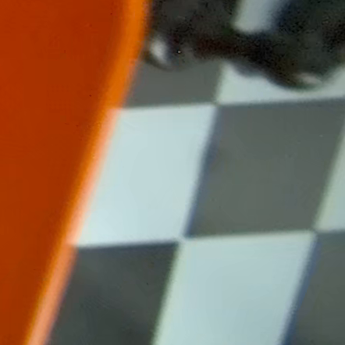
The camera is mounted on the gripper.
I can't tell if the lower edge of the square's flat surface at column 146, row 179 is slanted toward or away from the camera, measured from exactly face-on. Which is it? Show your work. Normal (right, down, forward): [0.70, 0.45, -0.56]
Result: Away.
